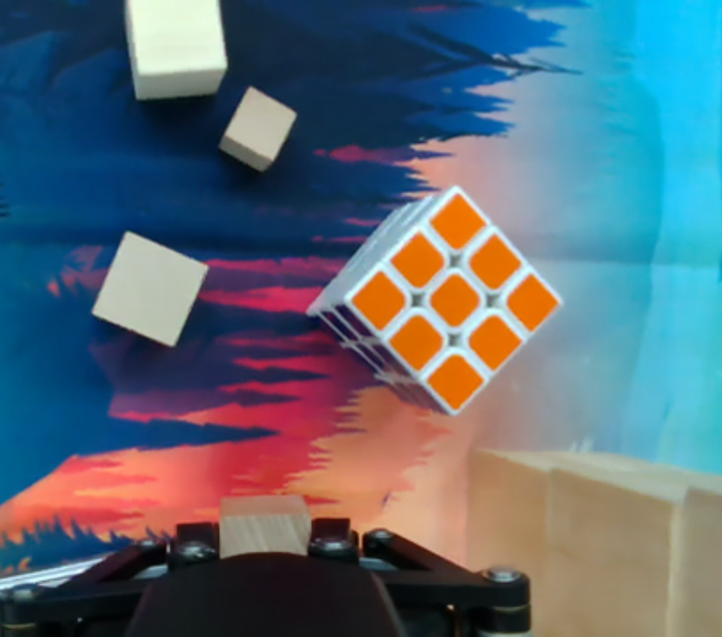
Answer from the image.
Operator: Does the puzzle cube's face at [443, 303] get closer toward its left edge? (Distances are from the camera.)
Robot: Yes.
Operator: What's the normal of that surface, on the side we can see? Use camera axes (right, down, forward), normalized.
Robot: [0.28, -0.02, -0.96]
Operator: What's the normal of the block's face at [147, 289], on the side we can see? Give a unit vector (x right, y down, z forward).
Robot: [0.30, -0.01, -0.95]
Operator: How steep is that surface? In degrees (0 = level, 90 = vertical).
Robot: 1 deg.
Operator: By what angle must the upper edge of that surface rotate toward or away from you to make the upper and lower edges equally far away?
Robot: Turn it toward me by 3 deg.
